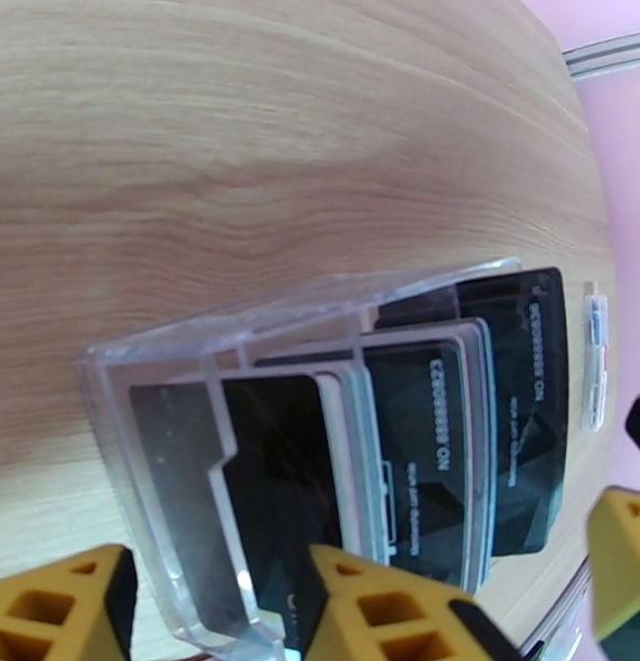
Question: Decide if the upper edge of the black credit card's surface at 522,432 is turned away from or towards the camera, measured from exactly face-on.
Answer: towards

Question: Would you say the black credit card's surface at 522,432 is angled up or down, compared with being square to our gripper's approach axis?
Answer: up

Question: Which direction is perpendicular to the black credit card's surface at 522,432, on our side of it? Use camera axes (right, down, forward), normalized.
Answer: x=-0.17, y=0.16, z=-0.97

